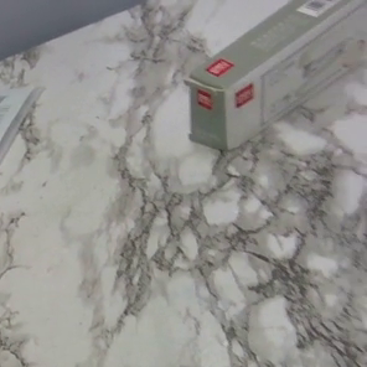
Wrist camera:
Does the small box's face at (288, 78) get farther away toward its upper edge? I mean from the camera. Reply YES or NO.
NO
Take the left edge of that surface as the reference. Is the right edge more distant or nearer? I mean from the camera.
more distant
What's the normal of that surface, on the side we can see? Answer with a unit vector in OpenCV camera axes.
[0.64, 0.50, -0.58]
